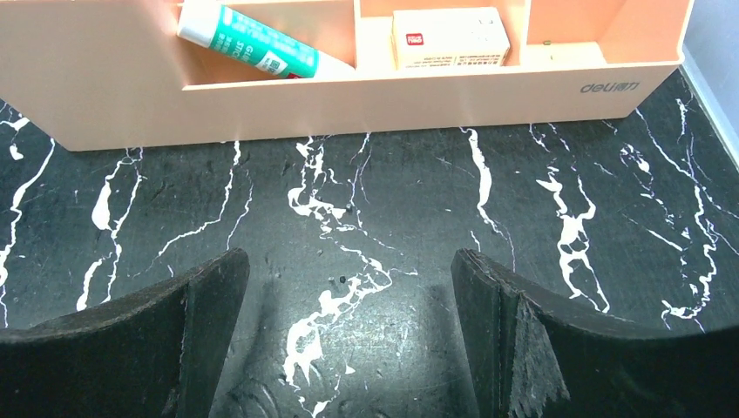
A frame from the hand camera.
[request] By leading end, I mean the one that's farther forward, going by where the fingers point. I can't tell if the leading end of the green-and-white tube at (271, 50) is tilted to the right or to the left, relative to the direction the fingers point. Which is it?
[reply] Right.
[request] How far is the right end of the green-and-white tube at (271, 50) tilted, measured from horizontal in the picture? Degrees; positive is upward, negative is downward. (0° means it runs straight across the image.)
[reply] -18
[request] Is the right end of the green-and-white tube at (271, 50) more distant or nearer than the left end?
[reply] More distant.
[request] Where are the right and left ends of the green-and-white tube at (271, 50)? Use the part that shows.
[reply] (352, 77) and (179, 20)
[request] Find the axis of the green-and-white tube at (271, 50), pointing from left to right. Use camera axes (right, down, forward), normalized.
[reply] (0.83, 0.10, 0.54)
